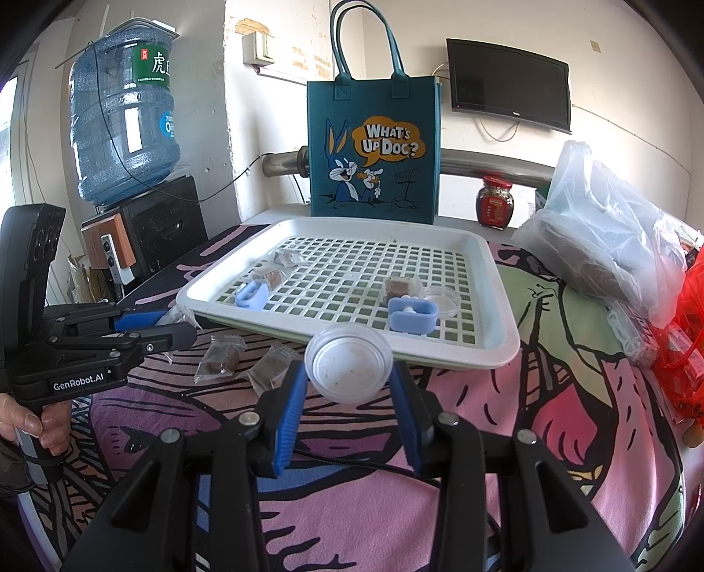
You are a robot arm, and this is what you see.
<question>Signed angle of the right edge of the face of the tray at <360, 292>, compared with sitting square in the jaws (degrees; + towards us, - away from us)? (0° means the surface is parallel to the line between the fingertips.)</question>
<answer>3</answer>
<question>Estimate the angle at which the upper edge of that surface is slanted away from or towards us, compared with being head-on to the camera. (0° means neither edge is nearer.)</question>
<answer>away from us by 57 degrees</answer>
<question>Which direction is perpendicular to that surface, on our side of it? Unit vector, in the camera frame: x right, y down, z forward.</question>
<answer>[-0.03, -0.85, -0.52]</answer>
